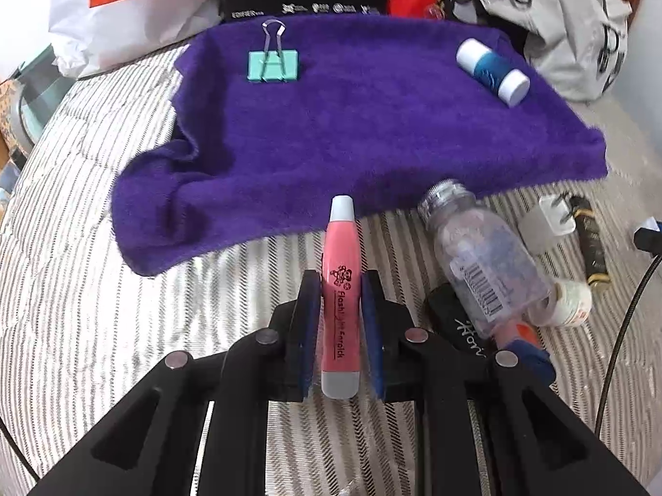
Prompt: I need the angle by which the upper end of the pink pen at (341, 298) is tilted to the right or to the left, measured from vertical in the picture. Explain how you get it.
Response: Ends: upper (341, 195); lower (341, 399)
Result: 0°

